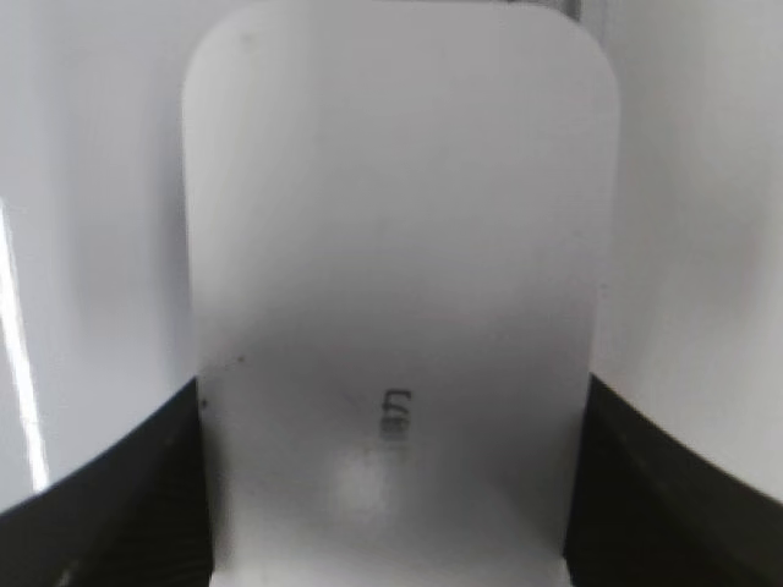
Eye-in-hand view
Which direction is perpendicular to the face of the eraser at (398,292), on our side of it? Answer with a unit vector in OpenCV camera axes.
x=0.02, y=0.24, z=-0.97
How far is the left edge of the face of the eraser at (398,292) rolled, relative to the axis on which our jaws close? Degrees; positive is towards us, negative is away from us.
0
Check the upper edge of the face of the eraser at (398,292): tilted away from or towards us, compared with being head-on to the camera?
towards us
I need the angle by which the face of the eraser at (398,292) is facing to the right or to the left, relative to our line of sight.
to the right by 2°
